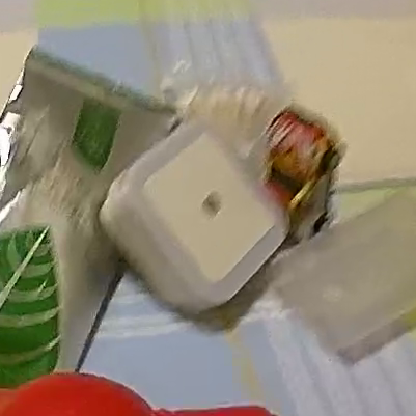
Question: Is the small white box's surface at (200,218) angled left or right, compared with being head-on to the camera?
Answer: Right.

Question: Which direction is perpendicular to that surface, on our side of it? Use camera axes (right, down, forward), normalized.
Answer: [0.54, -0.34, -0.77]

